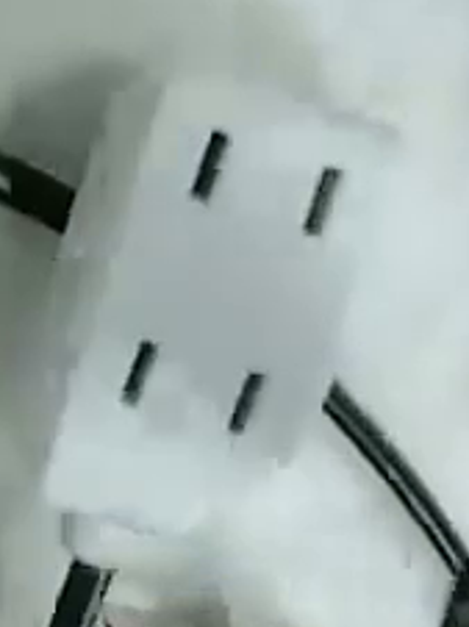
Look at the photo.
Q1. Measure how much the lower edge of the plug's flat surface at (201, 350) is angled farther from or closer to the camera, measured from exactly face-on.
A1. Farther from the camera by 21°.

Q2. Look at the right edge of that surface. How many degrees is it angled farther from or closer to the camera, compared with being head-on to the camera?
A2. Farther from the camera by 7°.

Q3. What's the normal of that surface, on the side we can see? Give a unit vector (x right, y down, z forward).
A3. (0.13, 0.33, -0.93)

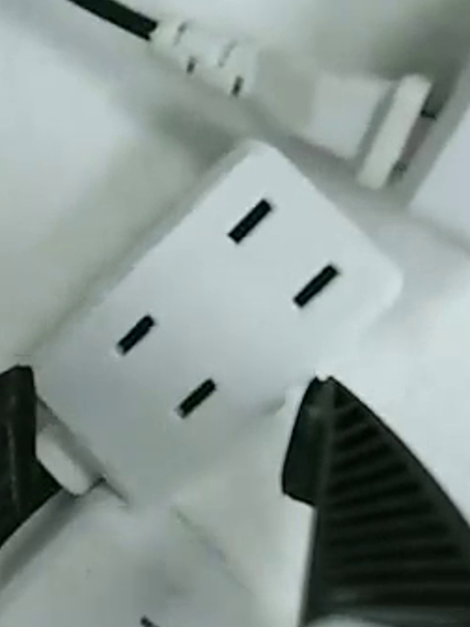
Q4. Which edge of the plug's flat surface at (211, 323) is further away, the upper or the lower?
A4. The lower edge.

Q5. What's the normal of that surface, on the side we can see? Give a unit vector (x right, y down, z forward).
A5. (0.05, 0.14, -0.99)

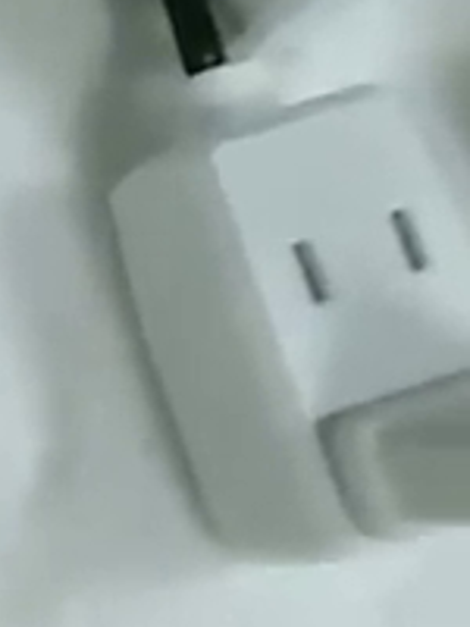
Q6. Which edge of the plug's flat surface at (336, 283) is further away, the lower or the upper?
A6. The upper edge.

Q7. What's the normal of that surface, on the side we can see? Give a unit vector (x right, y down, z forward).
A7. (0.51, -0.11, -0.85)

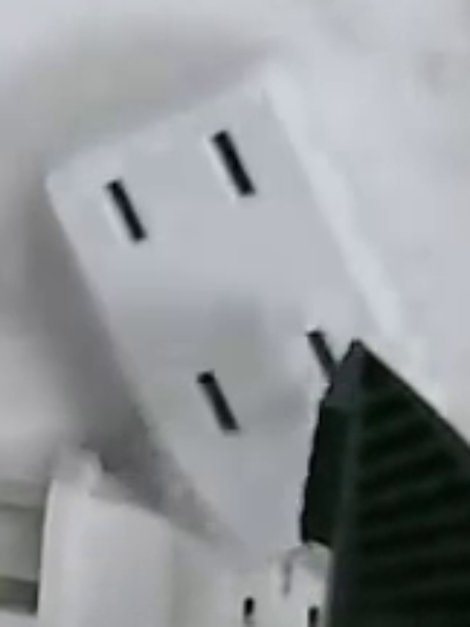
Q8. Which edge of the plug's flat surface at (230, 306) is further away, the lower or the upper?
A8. The lower edge.

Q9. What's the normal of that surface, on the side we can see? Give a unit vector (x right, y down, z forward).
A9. (0.13, 0.42, -0.90)

